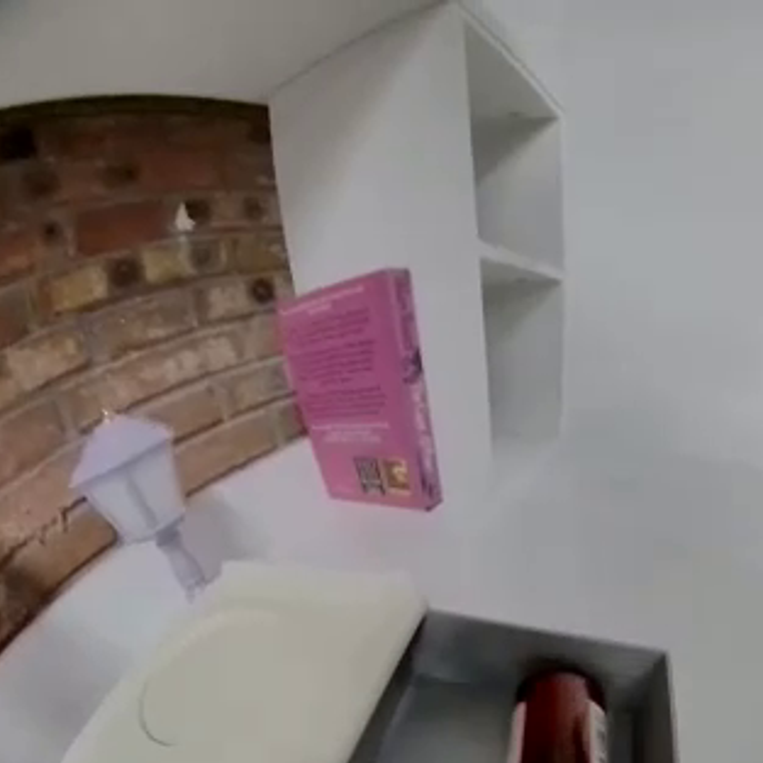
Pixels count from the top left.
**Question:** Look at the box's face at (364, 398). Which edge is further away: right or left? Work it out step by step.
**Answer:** Normal (right, down, forward): [-0.62, 0.21, -0.75]
Result: Left.

